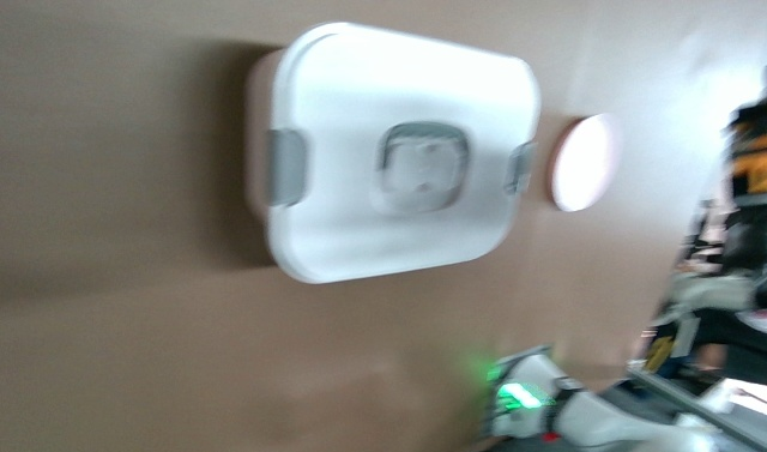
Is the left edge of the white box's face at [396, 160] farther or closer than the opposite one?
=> Closer.
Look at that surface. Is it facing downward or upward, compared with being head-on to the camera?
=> Down.
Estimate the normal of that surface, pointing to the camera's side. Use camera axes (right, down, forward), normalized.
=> x=0.56, y=0.29, z=-0.77
